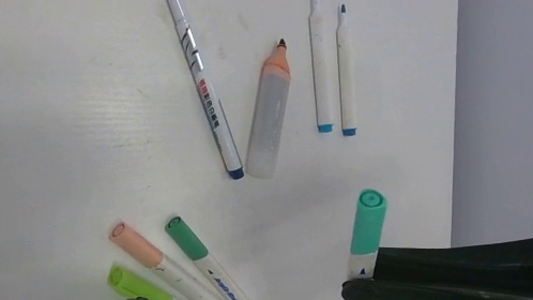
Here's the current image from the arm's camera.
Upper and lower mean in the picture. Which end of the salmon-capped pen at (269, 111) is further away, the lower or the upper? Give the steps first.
Ends: upper (281, 38); lower (258, 177)
Axis, lower to upper (right, down, forward): [0.17, -0.96, 0.21]
Result: the upper end
